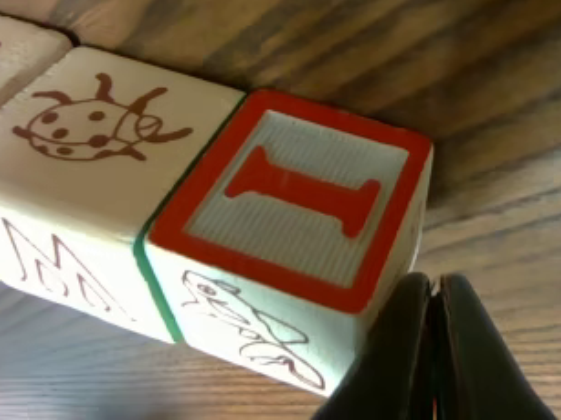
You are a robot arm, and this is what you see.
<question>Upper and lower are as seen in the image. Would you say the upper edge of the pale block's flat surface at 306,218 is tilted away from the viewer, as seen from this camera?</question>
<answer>yep</answer>
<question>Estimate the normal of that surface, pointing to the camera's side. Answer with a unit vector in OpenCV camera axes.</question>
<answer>x=-0.06, y=-0.51, z=-0.85</answer>
